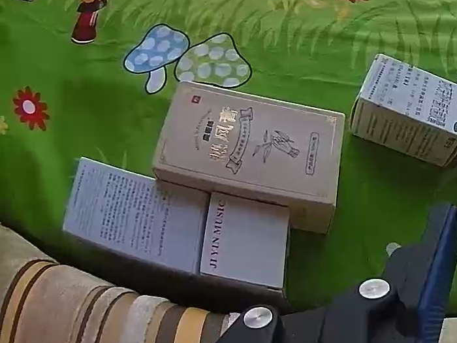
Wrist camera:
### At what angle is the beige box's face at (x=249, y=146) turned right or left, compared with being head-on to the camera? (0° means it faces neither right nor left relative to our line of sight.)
left by 5 deg

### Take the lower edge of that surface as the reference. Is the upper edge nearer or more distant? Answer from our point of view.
more distant

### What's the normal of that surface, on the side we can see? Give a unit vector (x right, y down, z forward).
x=-0.13, y=-0.40, z=-0.91

